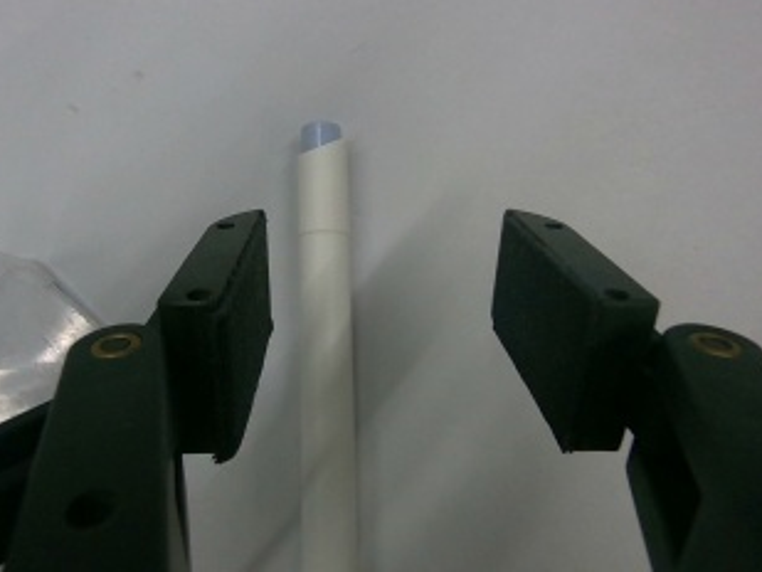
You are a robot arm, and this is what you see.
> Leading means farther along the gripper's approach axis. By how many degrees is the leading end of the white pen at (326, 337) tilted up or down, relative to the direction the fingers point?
66 deg up
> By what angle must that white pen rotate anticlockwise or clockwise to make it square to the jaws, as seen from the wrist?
turn it 2 deg clockwise
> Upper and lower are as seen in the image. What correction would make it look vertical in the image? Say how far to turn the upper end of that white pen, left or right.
turn it 1 deg right
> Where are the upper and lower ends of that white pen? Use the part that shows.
(321, 122) and (331, 571)
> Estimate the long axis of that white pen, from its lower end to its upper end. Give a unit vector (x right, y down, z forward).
[-0.03, -0.99, 0.10]
